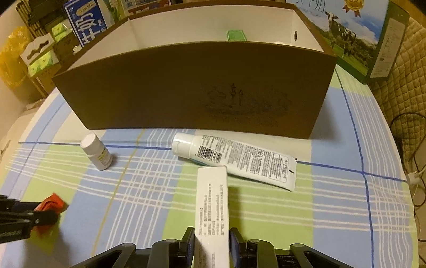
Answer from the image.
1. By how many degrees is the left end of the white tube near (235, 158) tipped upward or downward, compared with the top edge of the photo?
upward by 15°
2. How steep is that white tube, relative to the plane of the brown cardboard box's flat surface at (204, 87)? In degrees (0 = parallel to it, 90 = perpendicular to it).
4°
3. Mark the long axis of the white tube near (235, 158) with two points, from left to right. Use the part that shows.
(172, 142) and (298, 176)
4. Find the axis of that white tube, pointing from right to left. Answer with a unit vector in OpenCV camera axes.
(-0.97, -0.24, 0.09)
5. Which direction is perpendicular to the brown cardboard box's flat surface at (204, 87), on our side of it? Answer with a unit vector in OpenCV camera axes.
(-0.17, 0.76, -0.63)
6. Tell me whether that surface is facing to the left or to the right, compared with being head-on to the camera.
to the left
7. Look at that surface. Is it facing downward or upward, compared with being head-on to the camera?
downward
